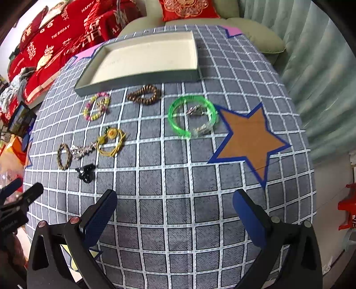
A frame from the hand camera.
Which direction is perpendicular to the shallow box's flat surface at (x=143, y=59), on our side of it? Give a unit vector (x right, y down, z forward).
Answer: (-0.06, -0.35, -0.93)
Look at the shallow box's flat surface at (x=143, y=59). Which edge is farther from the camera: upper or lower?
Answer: upper
